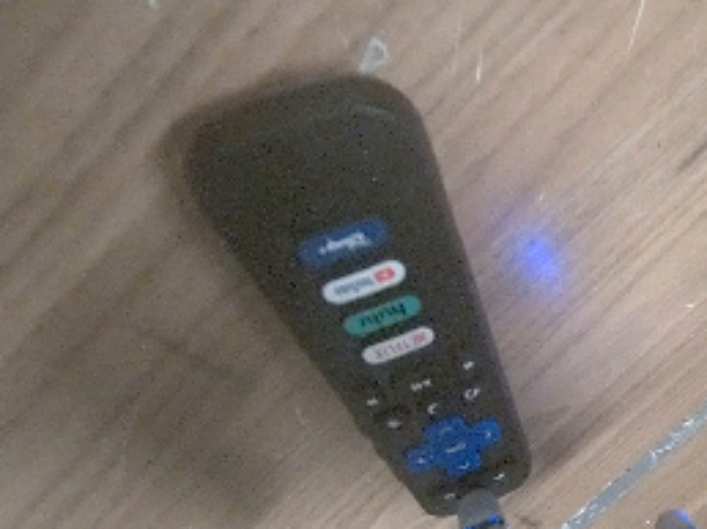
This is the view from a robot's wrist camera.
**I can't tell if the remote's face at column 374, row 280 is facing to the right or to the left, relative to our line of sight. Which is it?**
To the right

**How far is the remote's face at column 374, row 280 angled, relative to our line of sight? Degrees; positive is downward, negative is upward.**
36

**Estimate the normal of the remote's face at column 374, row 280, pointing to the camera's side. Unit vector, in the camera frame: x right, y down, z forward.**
[0.21, 0.55, -0.81]

